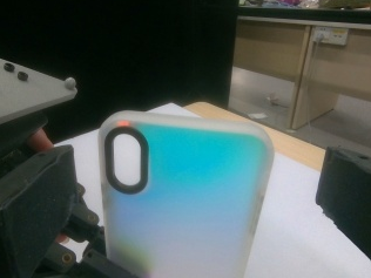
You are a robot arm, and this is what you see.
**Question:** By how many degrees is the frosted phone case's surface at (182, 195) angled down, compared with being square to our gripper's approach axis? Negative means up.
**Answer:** 6

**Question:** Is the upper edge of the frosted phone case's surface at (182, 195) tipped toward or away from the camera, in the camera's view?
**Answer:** Toward.

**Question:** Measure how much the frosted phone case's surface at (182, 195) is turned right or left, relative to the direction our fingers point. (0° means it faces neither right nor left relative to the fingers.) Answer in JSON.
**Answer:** {"direction": "left", "degrees": 8}

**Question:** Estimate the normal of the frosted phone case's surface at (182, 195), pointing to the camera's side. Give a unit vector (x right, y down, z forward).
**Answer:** x=-0.09, y=0.40, z=-0.91

